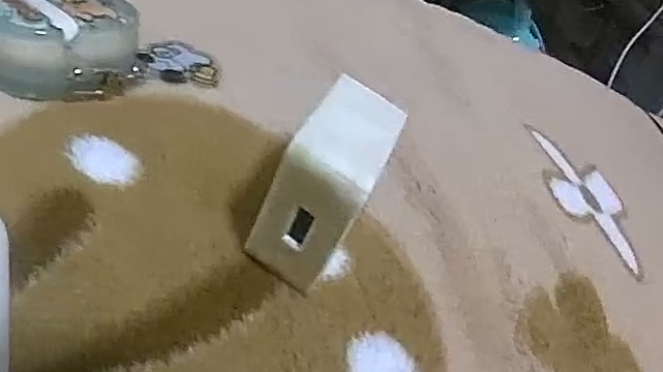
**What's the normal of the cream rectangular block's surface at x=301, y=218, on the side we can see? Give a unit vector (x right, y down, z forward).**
x=-0.34, y=0.49, z=-0.80

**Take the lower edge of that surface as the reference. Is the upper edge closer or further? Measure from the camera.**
closer

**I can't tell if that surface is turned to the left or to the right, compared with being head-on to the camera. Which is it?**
to the left

